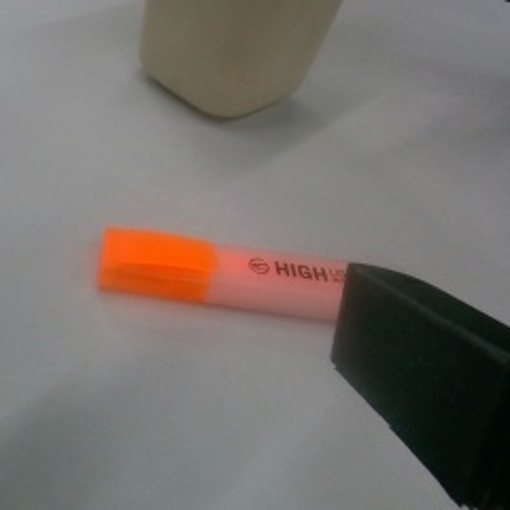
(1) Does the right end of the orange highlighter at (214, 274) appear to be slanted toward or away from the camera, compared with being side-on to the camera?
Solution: Away from the camera
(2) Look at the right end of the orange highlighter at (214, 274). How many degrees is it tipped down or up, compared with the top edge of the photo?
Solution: 7 degrees down
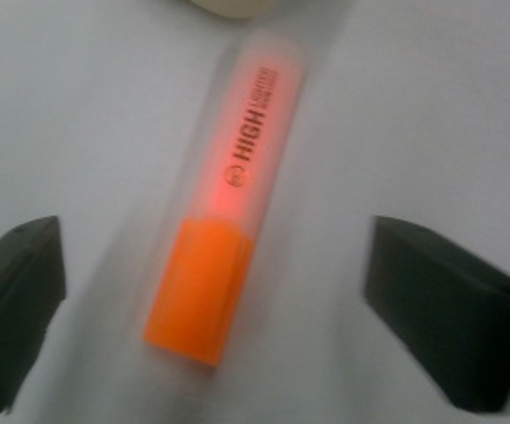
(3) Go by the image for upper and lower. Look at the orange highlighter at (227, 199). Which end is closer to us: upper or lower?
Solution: The lower end
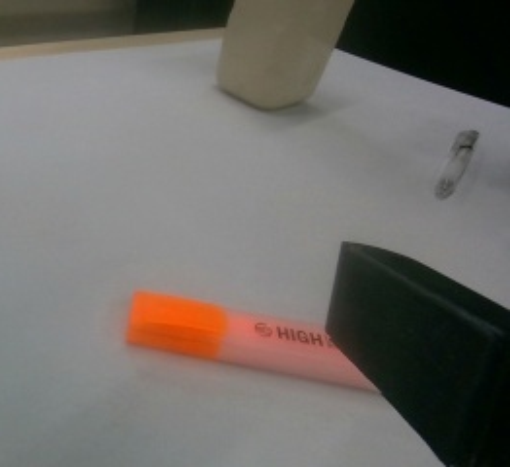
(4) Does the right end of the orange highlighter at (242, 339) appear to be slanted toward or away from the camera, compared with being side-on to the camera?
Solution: Away from the camera
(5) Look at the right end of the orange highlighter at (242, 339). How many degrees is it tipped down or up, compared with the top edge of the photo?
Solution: 13 degrees down
